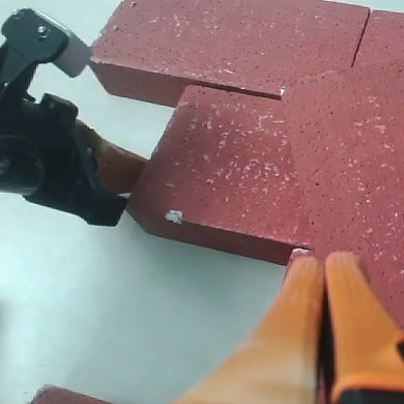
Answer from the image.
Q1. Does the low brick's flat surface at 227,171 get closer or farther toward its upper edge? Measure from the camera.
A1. Farther

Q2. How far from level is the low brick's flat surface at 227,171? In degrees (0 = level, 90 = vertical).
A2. 0°

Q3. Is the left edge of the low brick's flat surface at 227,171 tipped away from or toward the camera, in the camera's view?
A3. Away

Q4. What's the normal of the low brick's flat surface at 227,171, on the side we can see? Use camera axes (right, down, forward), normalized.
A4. x=-0.27, y=-0.46, z=-0.84

